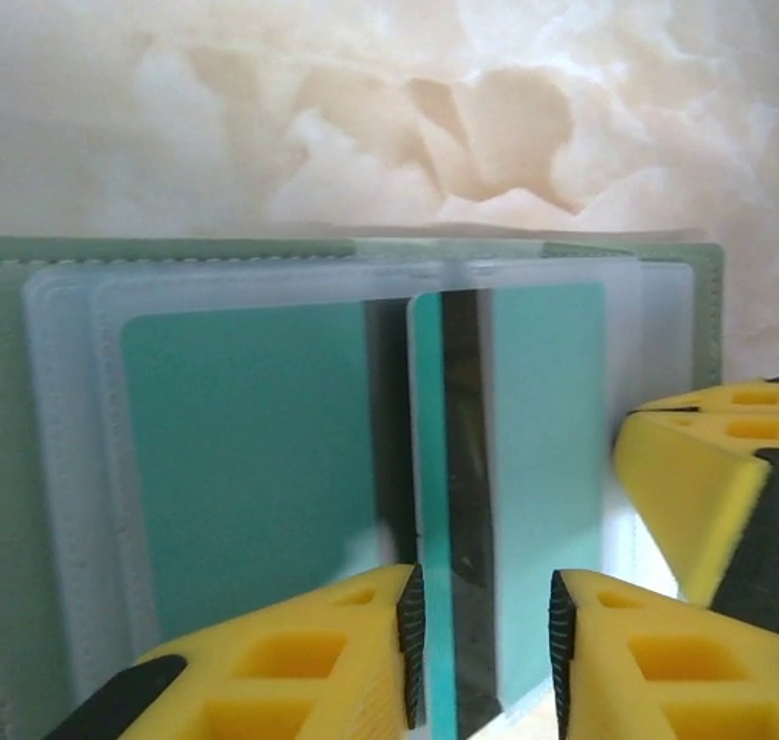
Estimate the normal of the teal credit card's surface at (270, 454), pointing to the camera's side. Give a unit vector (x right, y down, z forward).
[0.47, 0.10, -0.87]

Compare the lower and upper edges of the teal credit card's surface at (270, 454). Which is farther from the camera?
the lower edge

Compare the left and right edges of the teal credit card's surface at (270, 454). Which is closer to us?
the left edge

